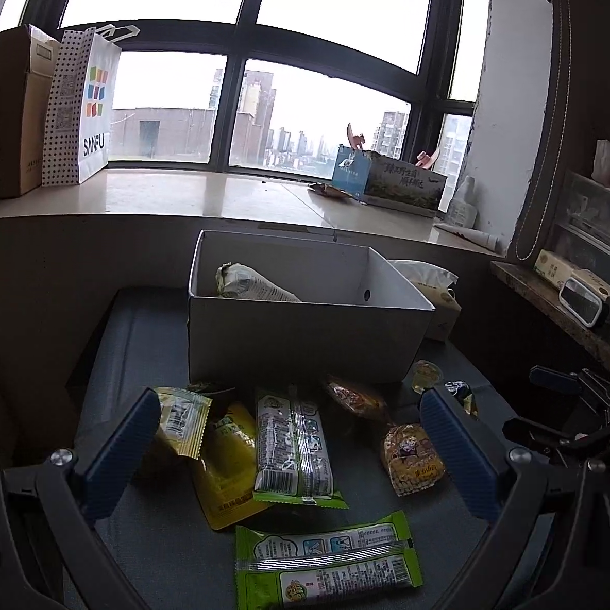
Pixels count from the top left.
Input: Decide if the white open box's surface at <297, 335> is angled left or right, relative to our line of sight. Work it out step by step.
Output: Normal (right, down, forward): x=0.24, y=0.51, z=-0.82
Result: right
